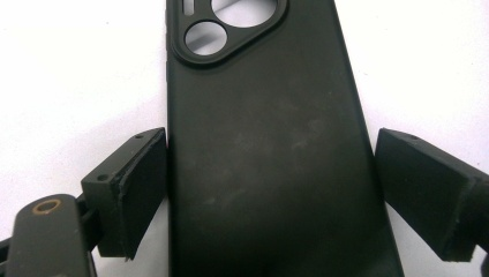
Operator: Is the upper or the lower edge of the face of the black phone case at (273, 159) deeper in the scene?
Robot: the upper edge
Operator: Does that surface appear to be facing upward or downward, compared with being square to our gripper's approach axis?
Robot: upward
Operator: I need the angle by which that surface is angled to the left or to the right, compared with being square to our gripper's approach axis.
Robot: to the left by 2°
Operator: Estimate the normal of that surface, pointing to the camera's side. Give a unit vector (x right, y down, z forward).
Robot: (-0.02, -0.23, -0.97)
